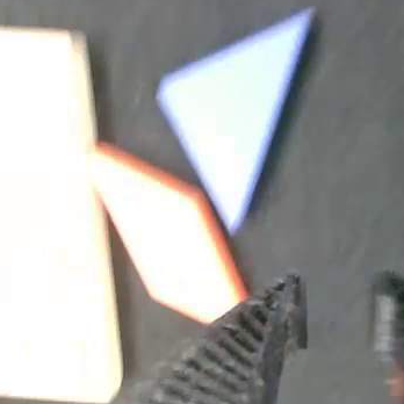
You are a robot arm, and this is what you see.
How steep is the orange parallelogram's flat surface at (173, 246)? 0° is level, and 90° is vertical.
5°
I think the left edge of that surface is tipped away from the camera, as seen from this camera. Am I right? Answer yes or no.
yes
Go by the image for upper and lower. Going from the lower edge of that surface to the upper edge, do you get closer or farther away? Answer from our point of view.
closer
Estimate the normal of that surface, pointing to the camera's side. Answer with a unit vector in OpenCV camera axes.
x=-0.33, y=0.32, z=-0.89
